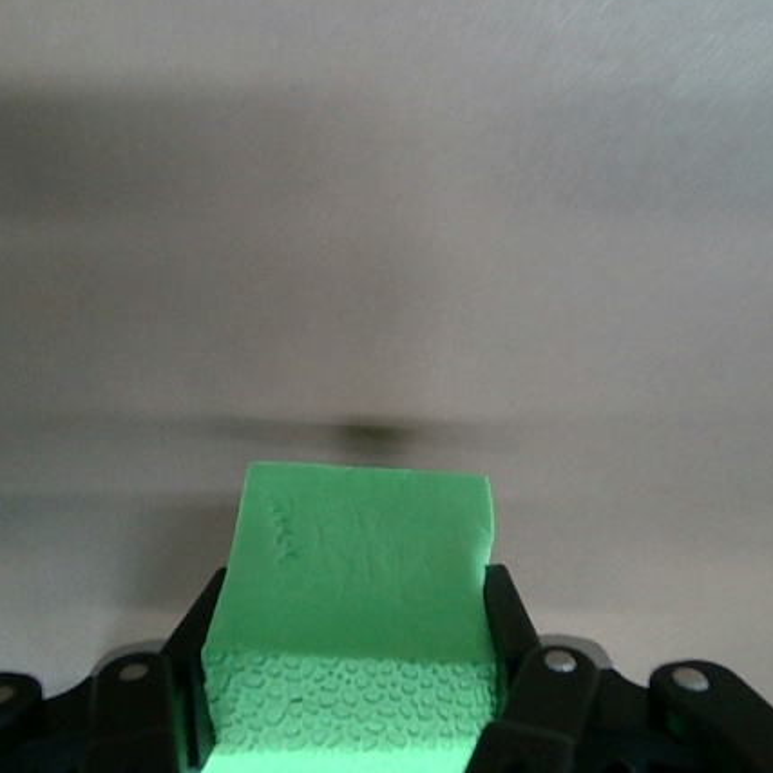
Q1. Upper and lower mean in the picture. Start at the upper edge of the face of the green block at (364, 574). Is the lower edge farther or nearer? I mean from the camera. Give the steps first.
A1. Normal (right, down, forward): (0.04, -0.85, -0.52)
Result: nearer

